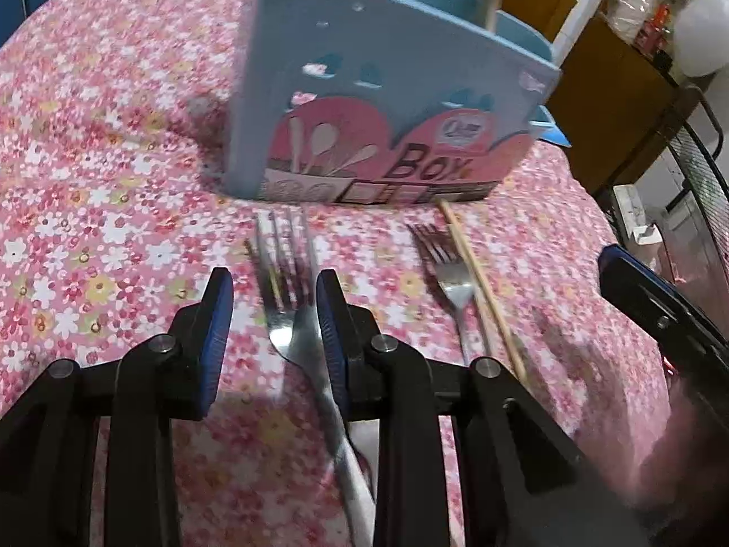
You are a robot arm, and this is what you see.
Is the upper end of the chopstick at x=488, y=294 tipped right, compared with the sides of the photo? No
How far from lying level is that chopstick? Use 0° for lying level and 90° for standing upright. 0 degrees
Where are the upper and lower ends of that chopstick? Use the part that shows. x=440, y=201 and x=527, y=389
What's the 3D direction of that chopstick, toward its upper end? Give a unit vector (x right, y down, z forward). [-0.37, -0.89, 0.28]
